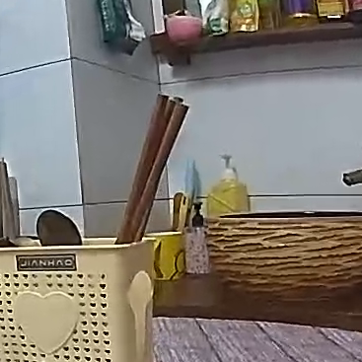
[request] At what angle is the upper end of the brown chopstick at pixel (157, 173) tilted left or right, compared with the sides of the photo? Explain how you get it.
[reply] Ends: upper (182, 100); lower (131, 246)
Result: 19 degrees right
